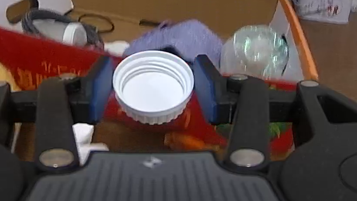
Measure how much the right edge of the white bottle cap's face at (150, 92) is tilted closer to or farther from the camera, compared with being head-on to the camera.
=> 1 deg farther
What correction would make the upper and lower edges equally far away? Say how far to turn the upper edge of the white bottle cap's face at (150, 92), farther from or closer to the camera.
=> turn it 29 deg closer to the camera
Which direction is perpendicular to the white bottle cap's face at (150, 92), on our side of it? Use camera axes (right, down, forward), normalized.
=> x=0.09, y=-0.47, z=-0.88
